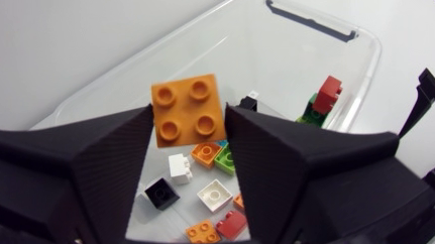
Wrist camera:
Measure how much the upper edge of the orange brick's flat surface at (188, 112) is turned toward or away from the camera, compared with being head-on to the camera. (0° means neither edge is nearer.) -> away from the camera by 5 degrees
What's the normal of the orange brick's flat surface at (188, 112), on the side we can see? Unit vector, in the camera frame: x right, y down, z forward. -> (0.08, -0.05, -1.00)
